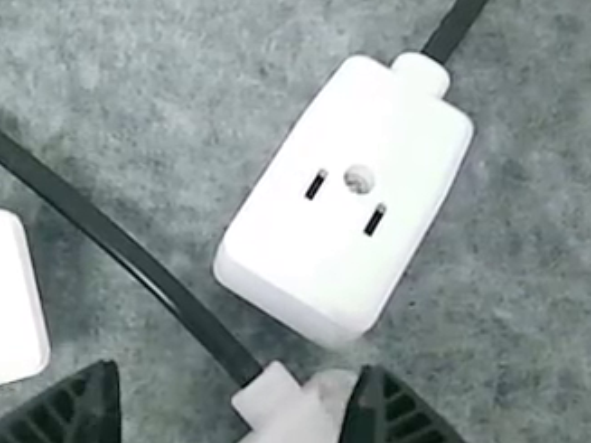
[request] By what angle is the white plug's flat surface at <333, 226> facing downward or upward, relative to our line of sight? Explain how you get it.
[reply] Normal (right, down, forward): x=0.18, y=-0.29, z=-0.94
Result: up by 17 degrees
